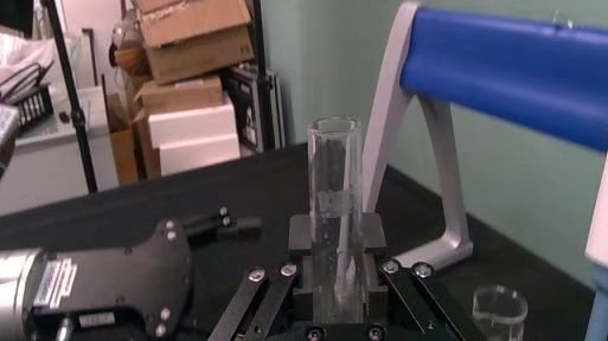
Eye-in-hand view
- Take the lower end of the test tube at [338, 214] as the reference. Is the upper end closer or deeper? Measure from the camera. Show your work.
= Ends: upper [336, 117]; lower [340, 322]
Axis, lower to upper (right, down, forward): x=-0.03, y=-0.96, z=-0.28
Result: Closer.
